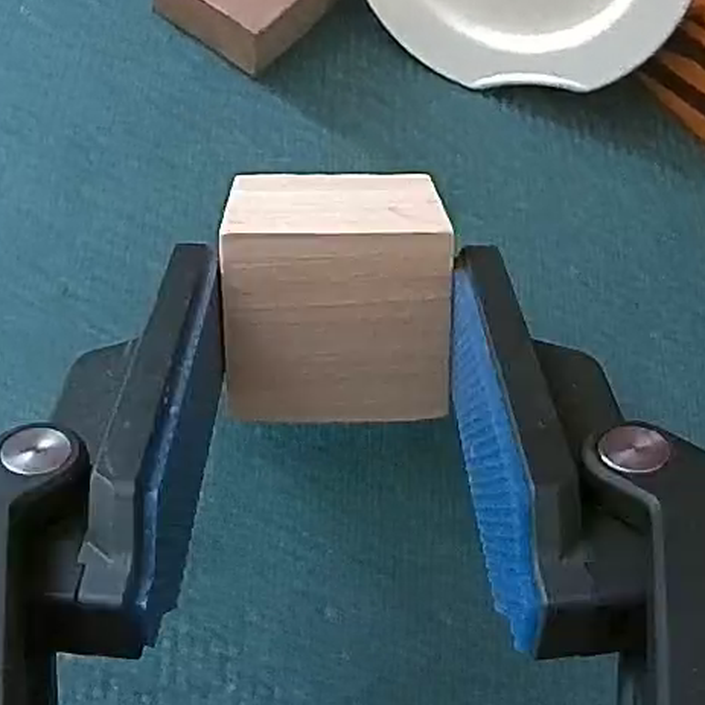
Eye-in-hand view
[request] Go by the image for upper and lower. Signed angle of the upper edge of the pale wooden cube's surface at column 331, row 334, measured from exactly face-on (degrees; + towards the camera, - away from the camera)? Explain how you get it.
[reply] Normal (right, down, forward): [0.07, 0.49, -0.87]
Result: 28
